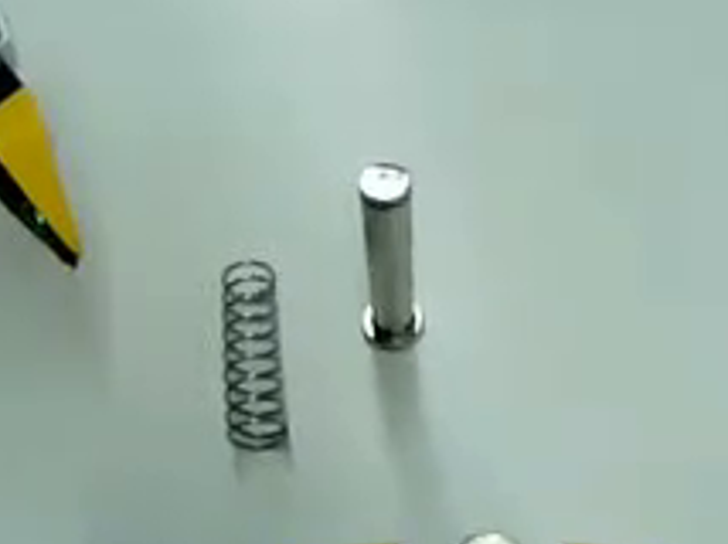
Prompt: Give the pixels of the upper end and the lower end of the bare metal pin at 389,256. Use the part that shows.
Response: 383,164 and 396,348

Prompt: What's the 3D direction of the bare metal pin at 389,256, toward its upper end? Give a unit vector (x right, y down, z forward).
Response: [-0.07, -0.59, -0.80]

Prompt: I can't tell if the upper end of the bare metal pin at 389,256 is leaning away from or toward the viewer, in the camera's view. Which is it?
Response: Toward

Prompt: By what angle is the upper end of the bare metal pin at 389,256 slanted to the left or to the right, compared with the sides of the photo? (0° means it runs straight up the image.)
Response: 4° left

